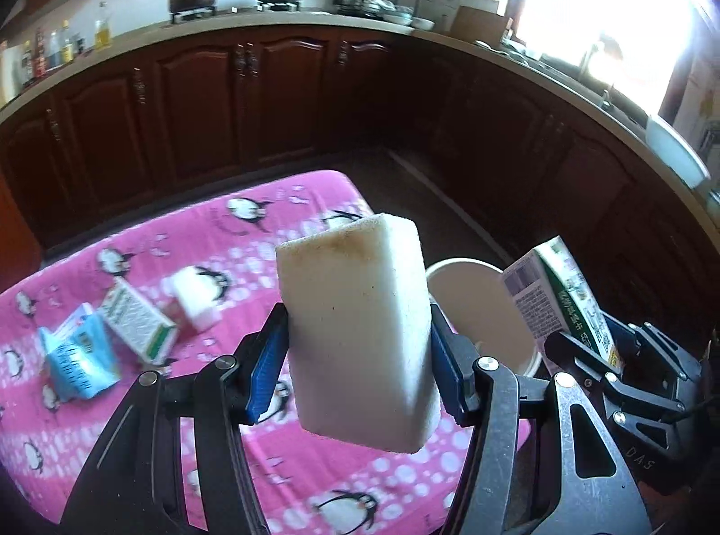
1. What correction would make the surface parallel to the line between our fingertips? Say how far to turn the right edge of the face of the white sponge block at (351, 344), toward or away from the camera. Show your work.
Normal (right, down, forward): [-0.49, 0.01, -0.87]
Line between the fingertips: [1.00, 0.00, 0.03]
Result: turn it away from the camera by 31°
